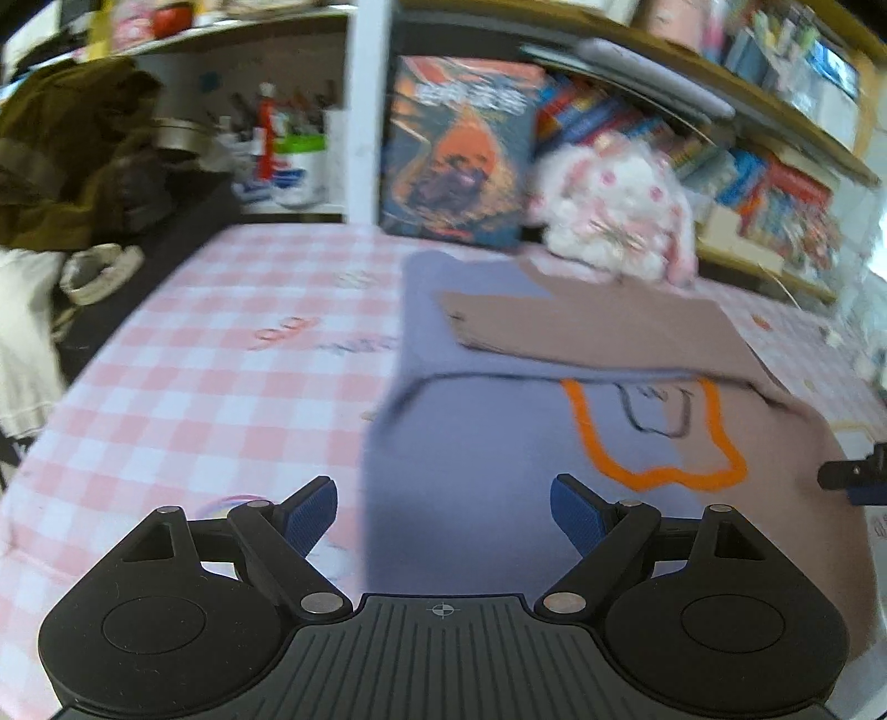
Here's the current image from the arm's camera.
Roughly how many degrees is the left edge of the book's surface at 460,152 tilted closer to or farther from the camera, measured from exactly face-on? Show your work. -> Normal (right, down, forward): (-0.20, 0.36, -0.91)
Result: Farther from the camera by 9 degrees.
